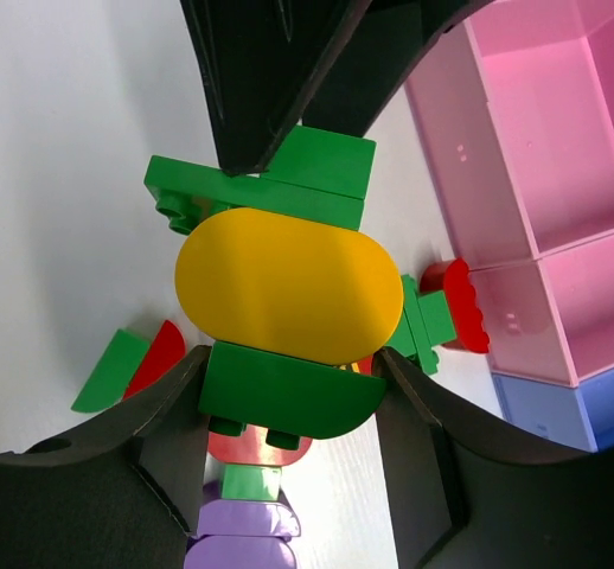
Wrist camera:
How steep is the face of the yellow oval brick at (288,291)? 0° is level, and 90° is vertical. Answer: 13 degrees
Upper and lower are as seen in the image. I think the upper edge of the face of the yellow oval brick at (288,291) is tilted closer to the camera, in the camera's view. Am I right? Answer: nope
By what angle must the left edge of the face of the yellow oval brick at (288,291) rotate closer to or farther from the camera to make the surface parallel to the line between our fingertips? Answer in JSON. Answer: {"turn": "farther", "degrees": 1}
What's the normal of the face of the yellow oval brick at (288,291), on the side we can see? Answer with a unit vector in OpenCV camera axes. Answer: [0.04, -0.19, -0.98]
